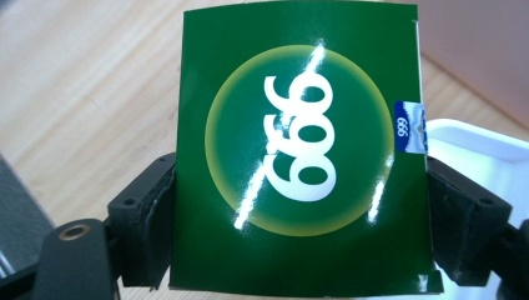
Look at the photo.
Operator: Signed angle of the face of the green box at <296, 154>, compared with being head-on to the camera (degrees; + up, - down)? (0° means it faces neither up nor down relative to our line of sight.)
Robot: 5
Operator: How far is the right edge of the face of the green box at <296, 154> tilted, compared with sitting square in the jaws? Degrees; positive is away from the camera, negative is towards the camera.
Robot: -4
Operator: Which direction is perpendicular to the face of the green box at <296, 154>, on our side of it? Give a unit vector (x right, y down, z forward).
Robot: [-0.07, -0.09, -0.99]
